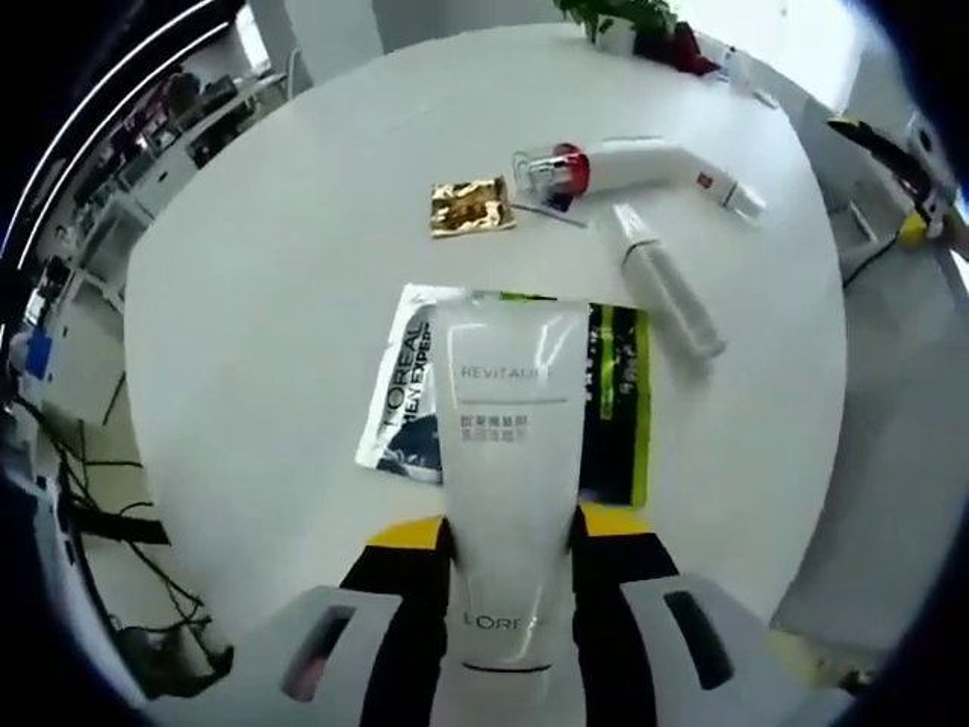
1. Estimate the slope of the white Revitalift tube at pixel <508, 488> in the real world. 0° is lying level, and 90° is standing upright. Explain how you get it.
Ends: lower <511, 671>; upper <501, 299>
Axis, upper to lower (right, down, forward): [0.04, 1.00, 0.02]
Up: [-0.08, -0.38, -0.92]
Result: 24 deg.
